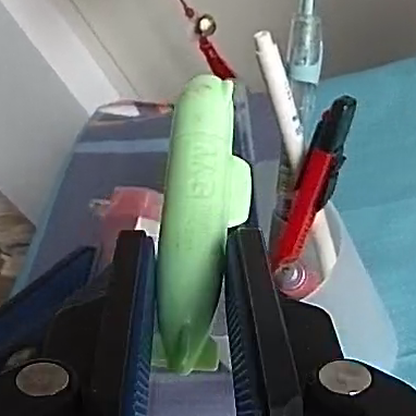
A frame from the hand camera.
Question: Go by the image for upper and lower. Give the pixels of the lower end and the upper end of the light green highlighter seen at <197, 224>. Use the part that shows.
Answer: <180, 372> and <213, 76>

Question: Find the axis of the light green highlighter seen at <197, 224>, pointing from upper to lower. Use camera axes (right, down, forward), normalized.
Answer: [-0.10, 0.96, -0.27]

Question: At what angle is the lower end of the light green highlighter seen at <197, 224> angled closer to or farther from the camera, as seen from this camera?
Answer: 15 degrees closer to the camera

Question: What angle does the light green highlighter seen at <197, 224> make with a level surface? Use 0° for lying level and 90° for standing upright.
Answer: 18 degrees

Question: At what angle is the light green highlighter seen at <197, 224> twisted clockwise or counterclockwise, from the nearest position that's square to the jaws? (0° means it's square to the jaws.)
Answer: 8 degrees clockwise

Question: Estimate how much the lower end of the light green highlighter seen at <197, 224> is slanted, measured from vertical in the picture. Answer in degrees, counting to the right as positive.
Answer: -6

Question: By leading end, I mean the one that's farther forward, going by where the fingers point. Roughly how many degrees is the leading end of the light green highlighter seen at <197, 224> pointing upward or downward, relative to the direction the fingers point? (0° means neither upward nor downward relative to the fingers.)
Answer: 48 degrees upward

